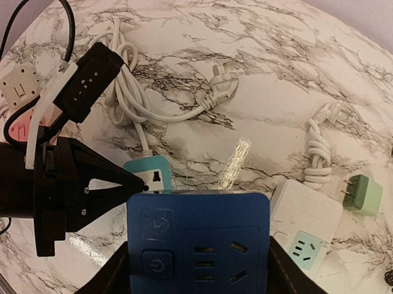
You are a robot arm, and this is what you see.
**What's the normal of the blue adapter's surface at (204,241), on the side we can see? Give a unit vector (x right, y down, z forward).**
x=0.00, y=-0.20, z=-0.98

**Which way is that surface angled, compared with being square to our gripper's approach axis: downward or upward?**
Up

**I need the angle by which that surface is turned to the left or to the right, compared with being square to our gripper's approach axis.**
1° left

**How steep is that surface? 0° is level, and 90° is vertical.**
6°

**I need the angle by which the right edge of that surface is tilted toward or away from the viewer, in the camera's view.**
2° away

